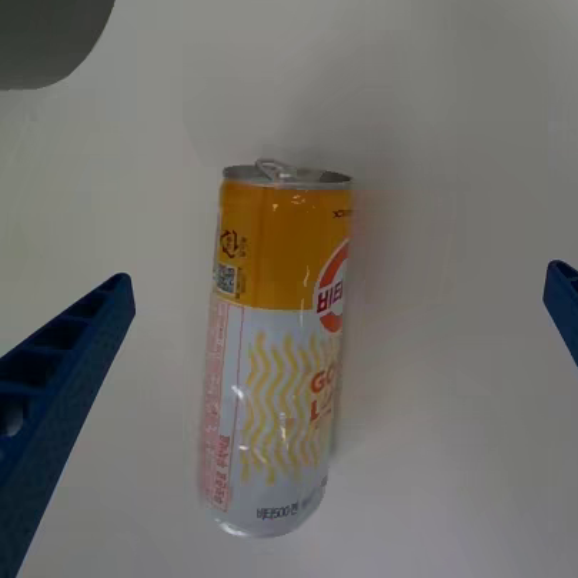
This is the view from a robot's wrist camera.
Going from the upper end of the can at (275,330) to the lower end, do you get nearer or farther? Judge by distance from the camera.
Farther
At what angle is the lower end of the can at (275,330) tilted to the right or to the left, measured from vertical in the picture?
To the left by 5 degrees
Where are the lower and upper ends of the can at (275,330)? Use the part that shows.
(257,536) and (290,161)
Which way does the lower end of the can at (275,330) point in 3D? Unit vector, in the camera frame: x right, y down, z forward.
[-0.08, 0.95, 0.31]
